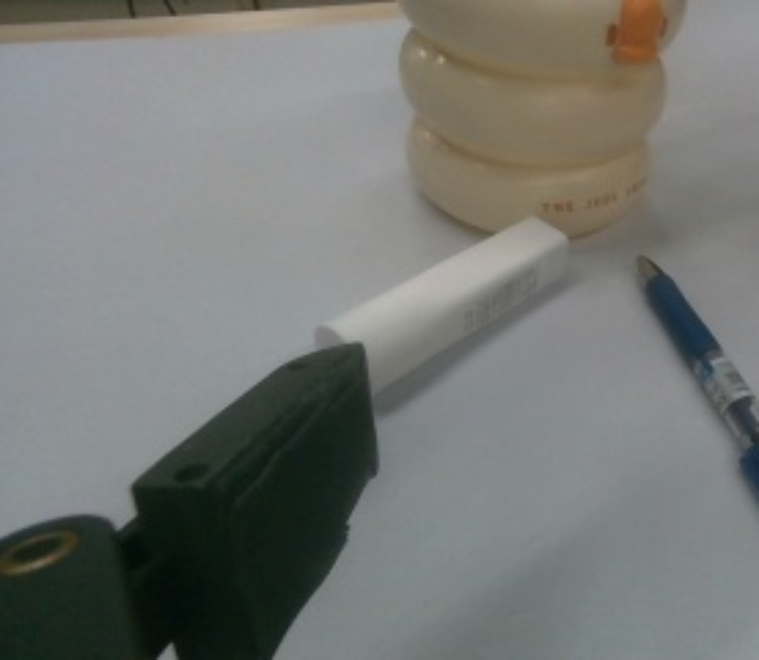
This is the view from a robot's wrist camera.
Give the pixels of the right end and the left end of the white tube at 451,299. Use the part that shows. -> 563,233 and 331,370
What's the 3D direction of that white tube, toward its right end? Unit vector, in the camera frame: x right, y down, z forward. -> x=0.78, y=-0.47, z=0.42
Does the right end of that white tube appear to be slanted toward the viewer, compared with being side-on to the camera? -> no
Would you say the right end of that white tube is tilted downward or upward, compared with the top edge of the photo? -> upward
